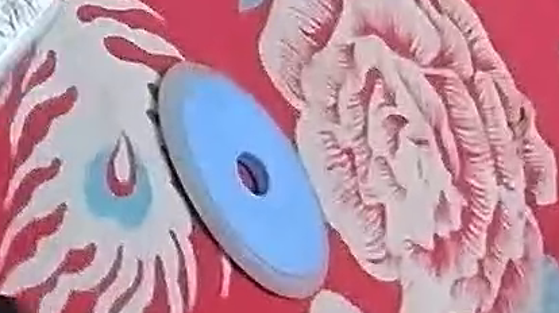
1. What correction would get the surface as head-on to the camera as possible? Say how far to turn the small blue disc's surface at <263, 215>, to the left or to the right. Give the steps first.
Normal (right, down, forward): (0.65, -0.28, -0.71)
Result: turn it to the left by 41°
